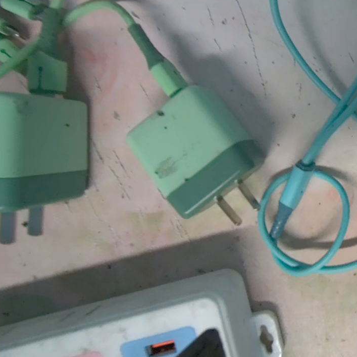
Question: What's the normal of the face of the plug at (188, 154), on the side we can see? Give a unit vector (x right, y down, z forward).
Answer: (-0.47, 0.10, -0.88)

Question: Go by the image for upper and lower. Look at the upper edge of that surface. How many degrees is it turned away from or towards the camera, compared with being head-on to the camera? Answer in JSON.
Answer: {"direction": "towards", "degrees": 3}

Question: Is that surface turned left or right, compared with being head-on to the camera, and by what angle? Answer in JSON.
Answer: {"direction": "left", "degrees": 27}

